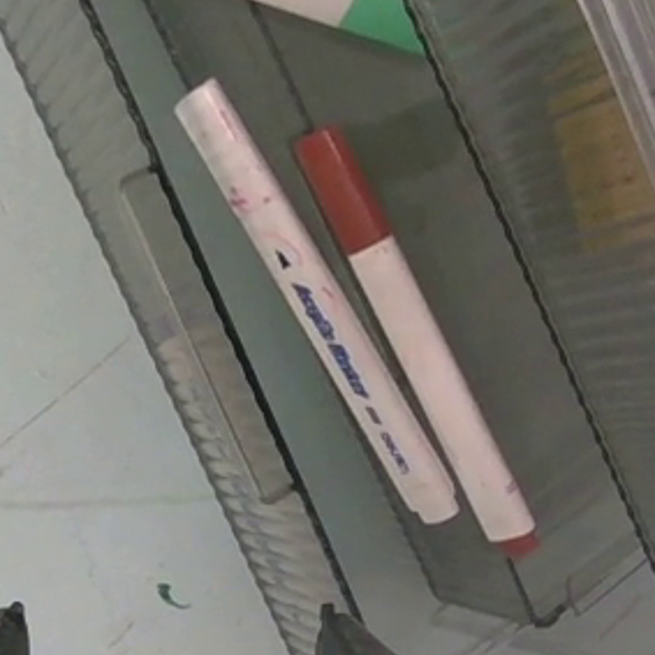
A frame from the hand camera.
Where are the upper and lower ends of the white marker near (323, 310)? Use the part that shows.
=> (195, 89) and (444, 521)
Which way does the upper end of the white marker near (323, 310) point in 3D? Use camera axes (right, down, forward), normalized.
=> (-0.50, -0.85, -0.19)
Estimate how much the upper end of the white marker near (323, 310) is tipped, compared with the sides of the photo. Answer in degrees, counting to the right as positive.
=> -30
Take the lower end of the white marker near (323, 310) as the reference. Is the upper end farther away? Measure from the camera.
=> No
